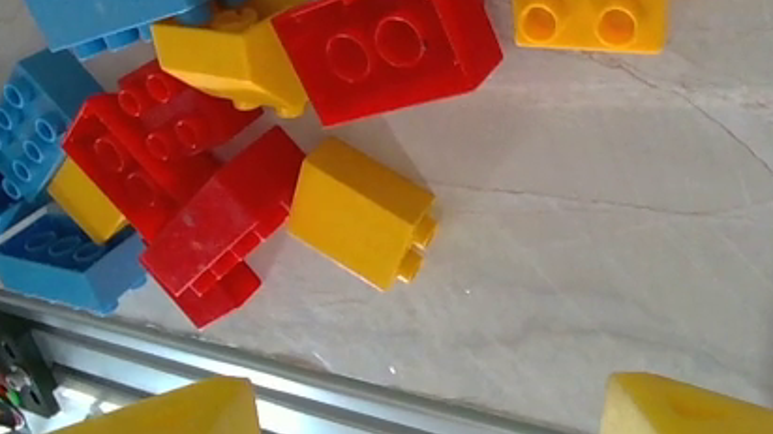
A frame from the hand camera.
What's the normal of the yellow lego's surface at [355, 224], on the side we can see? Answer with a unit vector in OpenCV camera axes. x=-0.45, y=0.54, z=-0.71
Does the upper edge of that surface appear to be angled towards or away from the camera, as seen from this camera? Towards.
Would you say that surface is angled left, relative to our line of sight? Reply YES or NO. YES
